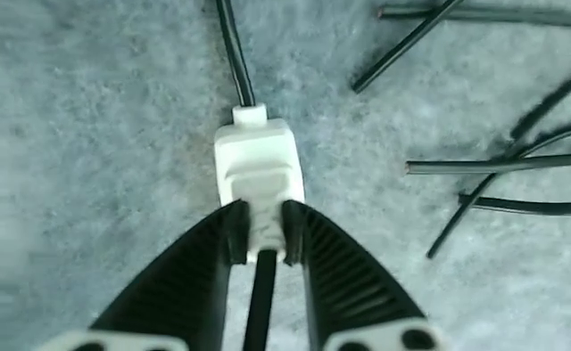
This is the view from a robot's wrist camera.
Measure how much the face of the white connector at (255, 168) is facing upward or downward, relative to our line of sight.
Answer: 23 degrees downward.
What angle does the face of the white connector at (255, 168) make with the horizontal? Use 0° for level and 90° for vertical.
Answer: 5 degrees.
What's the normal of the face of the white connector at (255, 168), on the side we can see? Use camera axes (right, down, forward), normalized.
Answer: (-0.01, 0.40, -0.92)
